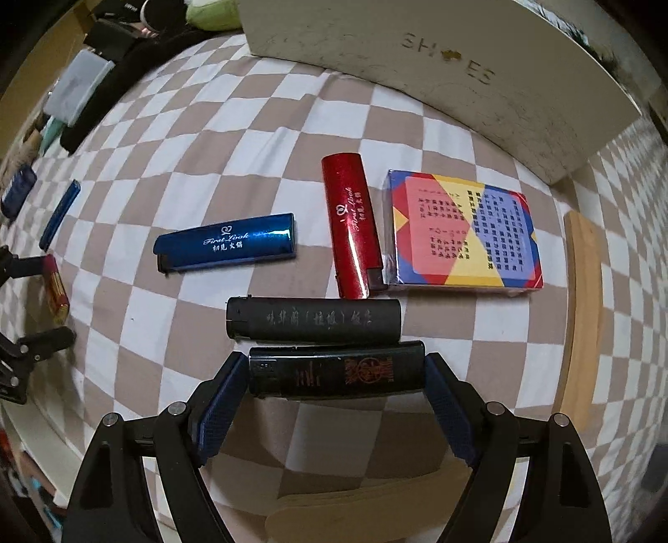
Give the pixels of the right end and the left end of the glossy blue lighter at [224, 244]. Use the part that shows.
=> [295, 235] and [154, 257]
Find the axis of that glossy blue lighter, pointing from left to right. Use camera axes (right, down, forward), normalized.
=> x=1.00, y=-0.09, z=0.00
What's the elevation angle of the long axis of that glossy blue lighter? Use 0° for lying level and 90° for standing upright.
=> 1°
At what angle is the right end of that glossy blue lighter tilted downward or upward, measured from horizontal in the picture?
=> upward by 9°
